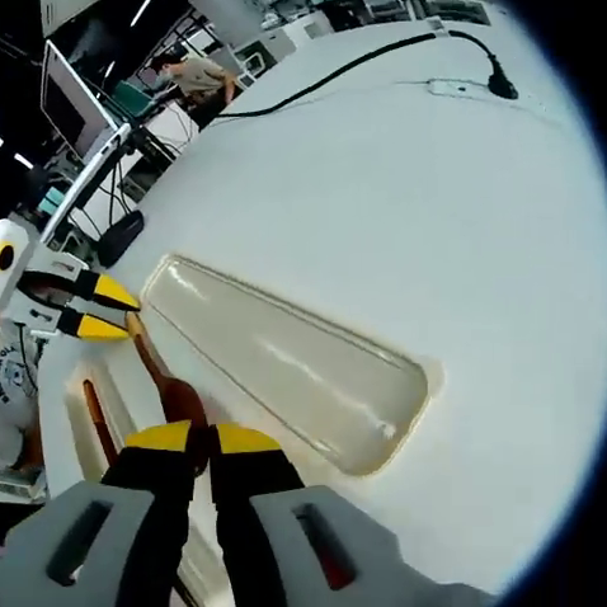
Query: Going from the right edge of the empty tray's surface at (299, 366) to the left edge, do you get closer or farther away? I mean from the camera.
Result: Farther away
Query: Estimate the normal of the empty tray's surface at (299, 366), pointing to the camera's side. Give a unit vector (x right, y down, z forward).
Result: (-0.38, -0.47, -0.80)
